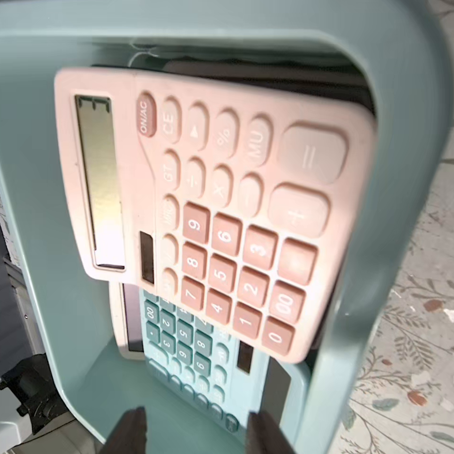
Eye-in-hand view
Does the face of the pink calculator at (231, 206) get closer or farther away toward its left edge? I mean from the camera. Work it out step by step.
Normal (right, down, forward): x=-0.50, y=0.40, z=-0.77
Result: farther away

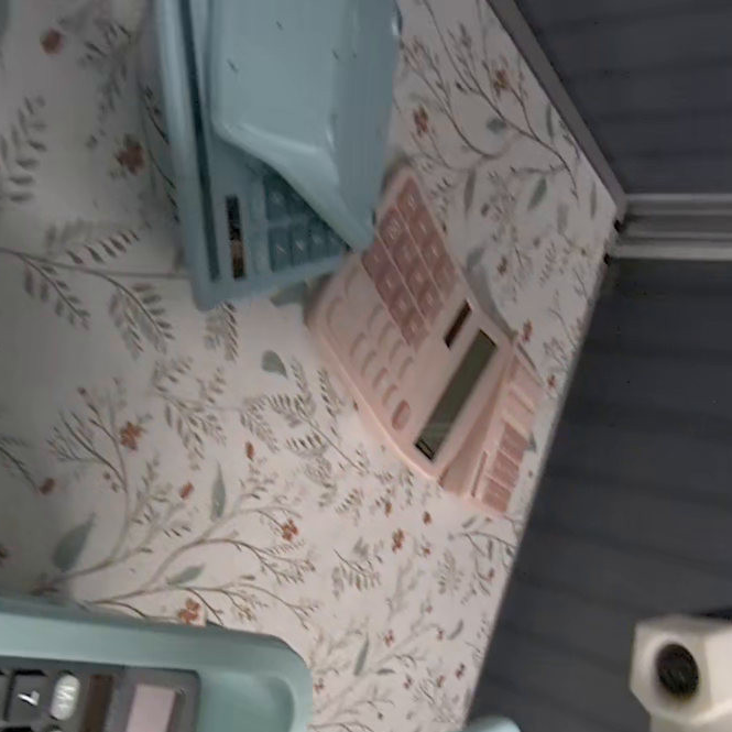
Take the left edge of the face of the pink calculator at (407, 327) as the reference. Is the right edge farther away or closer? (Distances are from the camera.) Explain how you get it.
Normal (right, down, forward): x=0.71, y=0.01, z=-0.70
Result: farther away

